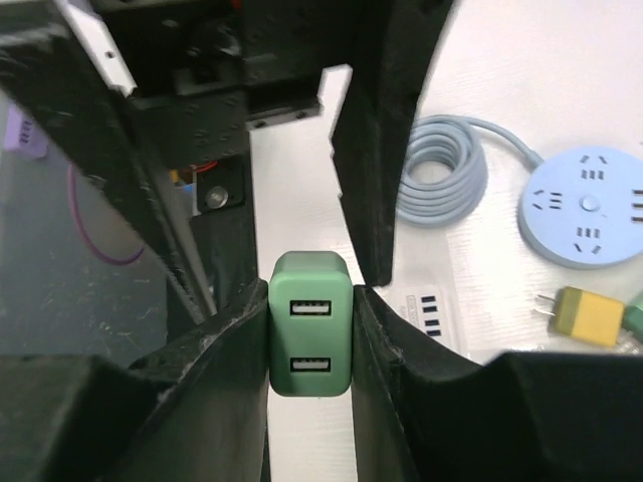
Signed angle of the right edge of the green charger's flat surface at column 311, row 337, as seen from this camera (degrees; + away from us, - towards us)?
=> 1
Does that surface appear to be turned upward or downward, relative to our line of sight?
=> downward
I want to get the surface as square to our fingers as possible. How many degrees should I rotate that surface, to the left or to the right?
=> turn it 3° to the left
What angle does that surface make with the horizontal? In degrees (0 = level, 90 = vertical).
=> 29°
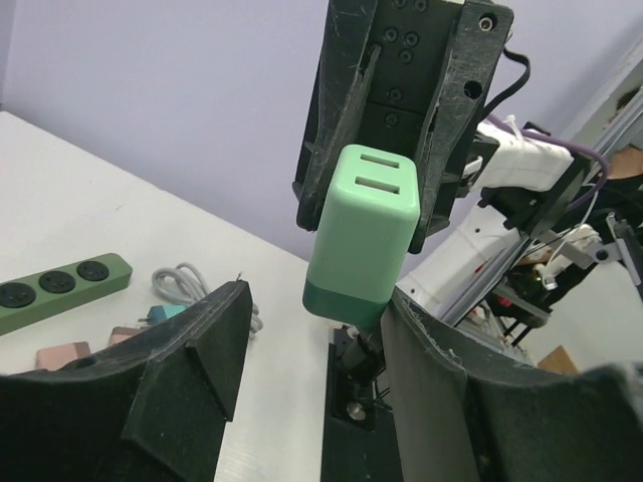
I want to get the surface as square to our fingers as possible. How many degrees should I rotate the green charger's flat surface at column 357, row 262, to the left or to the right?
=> turn it 6° to the right
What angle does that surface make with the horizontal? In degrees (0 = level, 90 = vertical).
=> 85°
